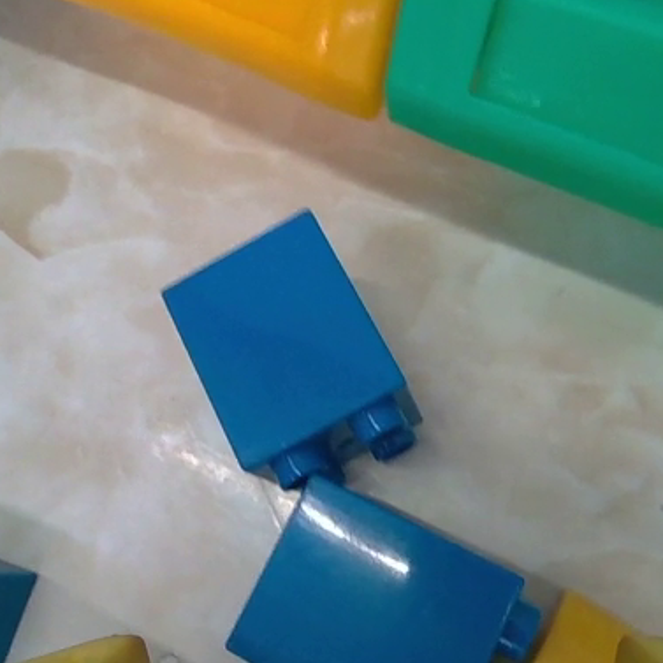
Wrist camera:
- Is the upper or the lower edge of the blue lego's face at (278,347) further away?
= upper
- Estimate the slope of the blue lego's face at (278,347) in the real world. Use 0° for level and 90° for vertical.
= 0°
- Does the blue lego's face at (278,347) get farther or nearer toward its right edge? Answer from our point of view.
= nearer
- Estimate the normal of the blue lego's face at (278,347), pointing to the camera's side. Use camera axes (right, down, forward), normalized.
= [-0.22, -0.32, -0.92]
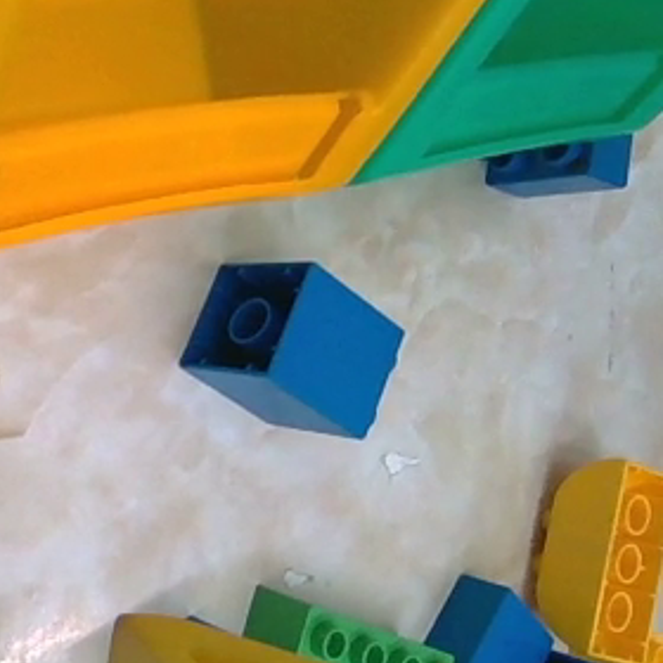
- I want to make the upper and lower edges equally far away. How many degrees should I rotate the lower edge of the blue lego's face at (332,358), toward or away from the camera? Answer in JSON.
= {"turn": "toward", "degrees": 5}
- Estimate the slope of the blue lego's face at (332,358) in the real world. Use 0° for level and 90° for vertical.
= 2°
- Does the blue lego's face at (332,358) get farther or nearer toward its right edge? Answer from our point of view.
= farther
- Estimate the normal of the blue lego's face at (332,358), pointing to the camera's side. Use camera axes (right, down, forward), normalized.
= [0.75, 0.04, -0.66]
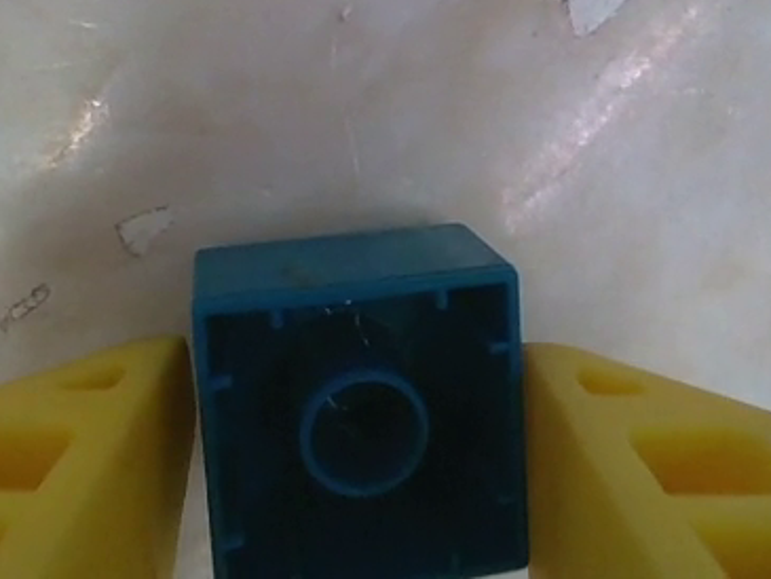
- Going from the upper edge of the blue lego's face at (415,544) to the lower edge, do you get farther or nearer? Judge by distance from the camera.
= farther
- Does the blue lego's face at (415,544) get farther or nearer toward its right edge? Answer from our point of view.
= farther
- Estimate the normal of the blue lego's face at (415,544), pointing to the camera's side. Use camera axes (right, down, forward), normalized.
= [0.15, 0.19, -0.97]
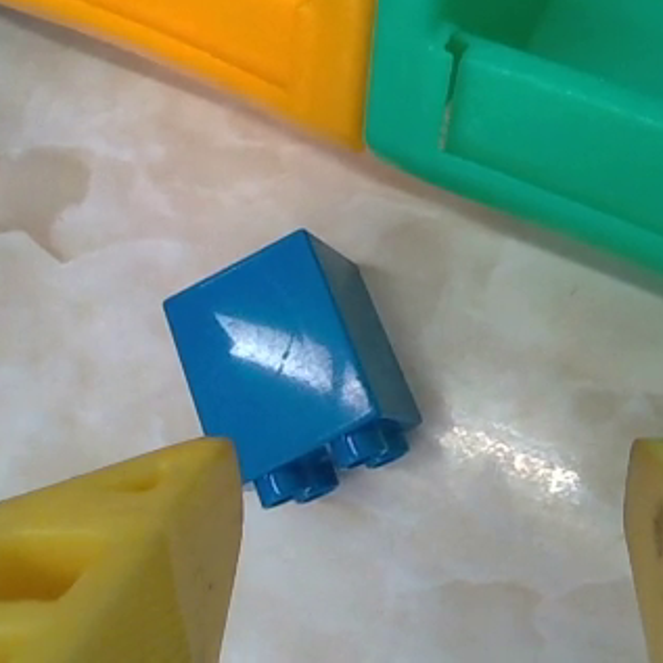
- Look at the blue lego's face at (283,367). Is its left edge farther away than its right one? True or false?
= true
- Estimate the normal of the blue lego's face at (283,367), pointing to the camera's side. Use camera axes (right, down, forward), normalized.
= [-0.34, -0.15, -0.93]
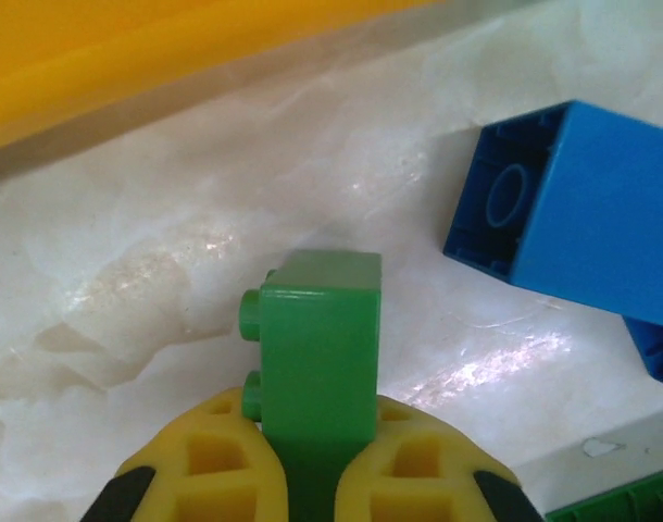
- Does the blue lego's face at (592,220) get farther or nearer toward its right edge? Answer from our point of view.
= farther
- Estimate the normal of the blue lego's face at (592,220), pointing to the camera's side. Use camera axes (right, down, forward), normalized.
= [0.10, 0.17, -0.98]
